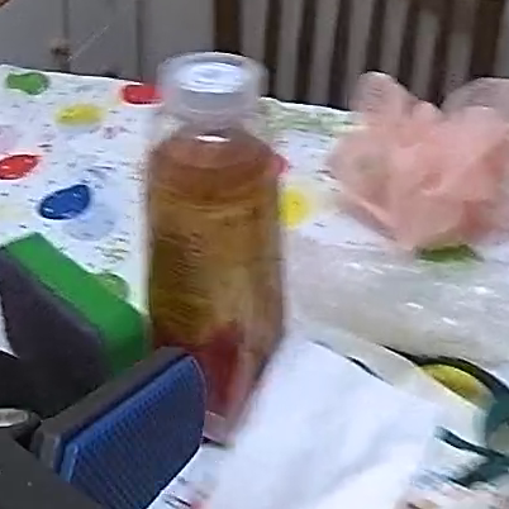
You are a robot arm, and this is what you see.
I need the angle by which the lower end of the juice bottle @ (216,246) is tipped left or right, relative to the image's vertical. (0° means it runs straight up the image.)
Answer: 6 degrees right.
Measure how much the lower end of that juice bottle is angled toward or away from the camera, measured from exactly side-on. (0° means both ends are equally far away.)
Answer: 25 degrees away from the camera.
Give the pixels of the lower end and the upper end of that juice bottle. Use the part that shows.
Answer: (240,437) and (200,53)
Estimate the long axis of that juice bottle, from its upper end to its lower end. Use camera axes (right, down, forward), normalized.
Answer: (0.08, 0.91, 0.41)
